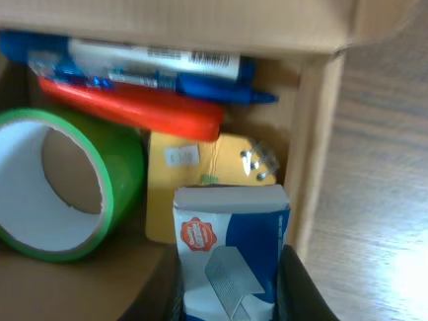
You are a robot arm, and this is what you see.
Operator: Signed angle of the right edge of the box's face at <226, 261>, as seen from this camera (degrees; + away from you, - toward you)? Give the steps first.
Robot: Normal (right, down, forward): [-0.11, 0.21, -0.97]
Result: -5
